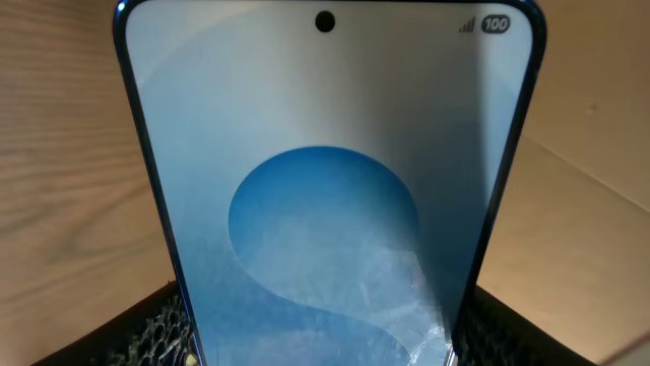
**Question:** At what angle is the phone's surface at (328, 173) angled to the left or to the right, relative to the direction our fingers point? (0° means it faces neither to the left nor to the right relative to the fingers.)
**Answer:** left by 2°

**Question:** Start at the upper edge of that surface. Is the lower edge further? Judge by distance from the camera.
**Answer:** yep

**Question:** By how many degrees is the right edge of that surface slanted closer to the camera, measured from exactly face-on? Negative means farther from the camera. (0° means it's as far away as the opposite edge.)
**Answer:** 2

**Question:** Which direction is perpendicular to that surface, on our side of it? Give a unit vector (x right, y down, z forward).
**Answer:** (-0.05, 0.40, -0.91)

